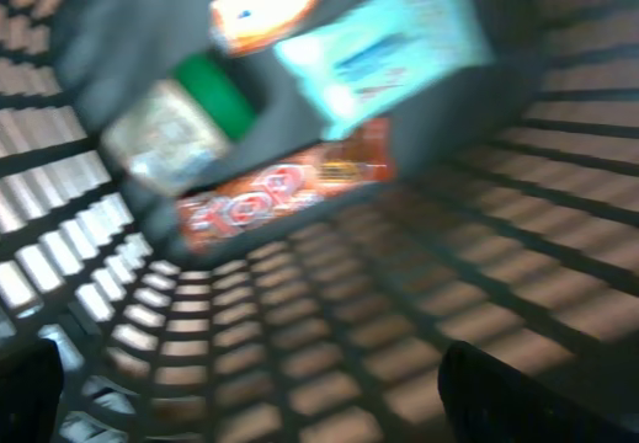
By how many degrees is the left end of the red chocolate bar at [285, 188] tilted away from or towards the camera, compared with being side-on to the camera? Towards the camera by 7 deg
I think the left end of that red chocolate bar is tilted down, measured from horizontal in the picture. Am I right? Yes
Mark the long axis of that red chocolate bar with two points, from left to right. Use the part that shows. [181, 229] and [396, 144]
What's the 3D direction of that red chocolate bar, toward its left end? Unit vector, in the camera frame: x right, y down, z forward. (-0.92, 0.37, -0.16)
